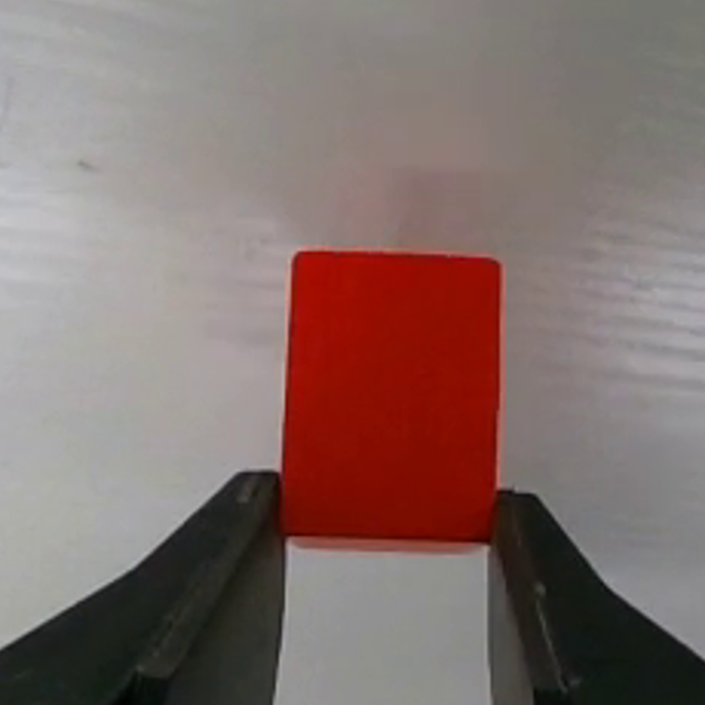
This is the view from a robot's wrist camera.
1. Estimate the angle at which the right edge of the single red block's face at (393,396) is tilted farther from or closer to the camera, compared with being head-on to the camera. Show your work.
Normal (right, down, forward): (-0.06, -0.06, -1.00)
Result: 2 degrees closer to the camera
